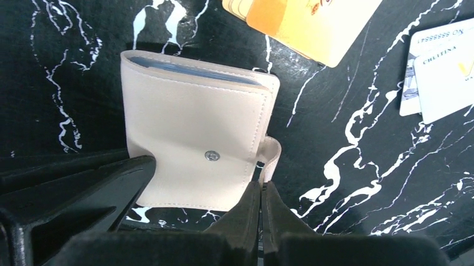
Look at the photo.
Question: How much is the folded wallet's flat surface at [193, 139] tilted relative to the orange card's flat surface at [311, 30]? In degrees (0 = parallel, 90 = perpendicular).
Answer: 4°

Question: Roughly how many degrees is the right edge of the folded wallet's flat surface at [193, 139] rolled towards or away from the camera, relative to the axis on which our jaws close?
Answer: 2° away

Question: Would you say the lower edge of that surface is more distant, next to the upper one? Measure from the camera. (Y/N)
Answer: Y

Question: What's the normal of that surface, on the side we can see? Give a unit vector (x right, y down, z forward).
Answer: (-0.02, 0.59, -0.80)

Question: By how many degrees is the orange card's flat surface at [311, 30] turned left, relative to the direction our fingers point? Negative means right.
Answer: -6

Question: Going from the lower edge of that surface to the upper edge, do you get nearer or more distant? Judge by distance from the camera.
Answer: Nearer

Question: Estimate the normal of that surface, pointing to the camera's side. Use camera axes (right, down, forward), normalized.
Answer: (0.04, 0.59, -0.81)

